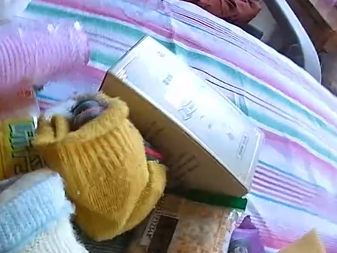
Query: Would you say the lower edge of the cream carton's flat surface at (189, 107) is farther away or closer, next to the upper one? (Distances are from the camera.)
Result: closer
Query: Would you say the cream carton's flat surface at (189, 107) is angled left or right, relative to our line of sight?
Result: right
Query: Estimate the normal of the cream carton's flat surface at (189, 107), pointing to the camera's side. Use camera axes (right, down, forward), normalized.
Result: [0.48, -0.53, -0.70]
